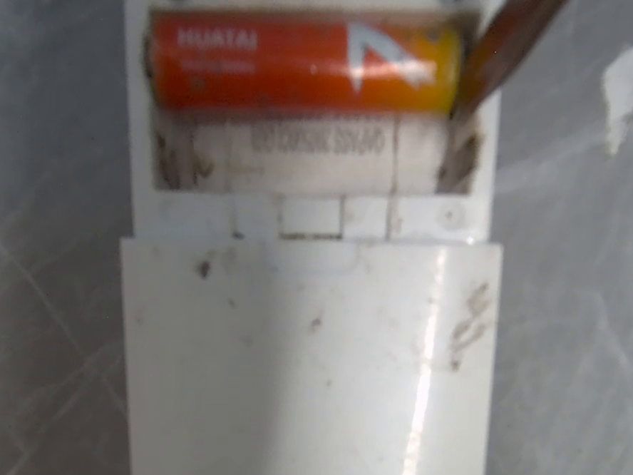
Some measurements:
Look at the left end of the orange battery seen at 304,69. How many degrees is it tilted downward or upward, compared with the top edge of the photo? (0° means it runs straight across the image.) Up by 1 degree
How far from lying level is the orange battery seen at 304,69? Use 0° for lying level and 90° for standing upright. 15 degrees
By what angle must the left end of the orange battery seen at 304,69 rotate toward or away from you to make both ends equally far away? 0 degrees
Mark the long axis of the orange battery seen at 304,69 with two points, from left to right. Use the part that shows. 146,65 and 460,72
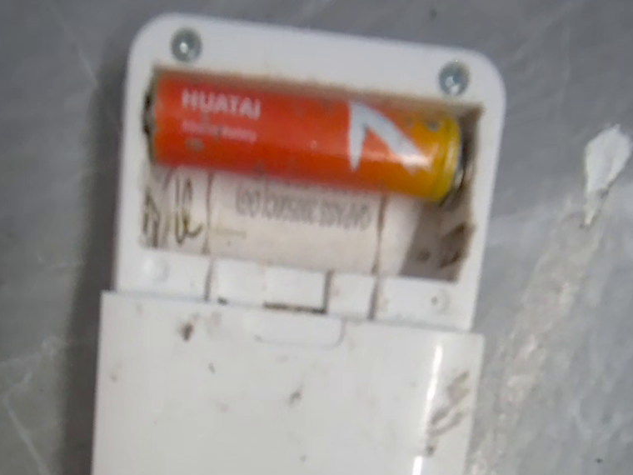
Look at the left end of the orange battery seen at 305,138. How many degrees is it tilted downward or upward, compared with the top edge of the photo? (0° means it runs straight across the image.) Up by 9 degrees
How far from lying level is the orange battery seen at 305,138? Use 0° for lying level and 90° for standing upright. 4 degrees
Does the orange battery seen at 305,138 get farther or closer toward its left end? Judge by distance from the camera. Closer
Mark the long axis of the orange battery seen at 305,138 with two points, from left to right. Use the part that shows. 147,113 and 465,163
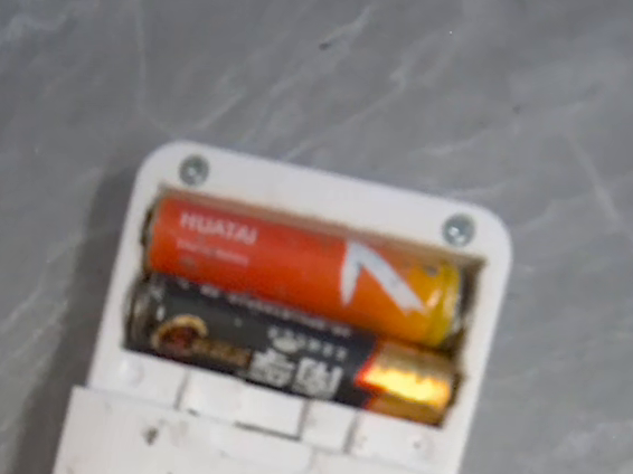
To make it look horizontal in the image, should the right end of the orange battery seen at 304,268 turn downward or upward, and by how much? Turn it up by 16 degrees
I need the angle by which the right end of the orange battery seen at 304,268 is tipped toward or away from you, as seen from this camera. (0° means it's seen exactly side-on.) 0 degrees
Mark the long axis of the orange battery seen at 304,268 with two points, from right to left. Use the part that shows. 464,313 and 148,224
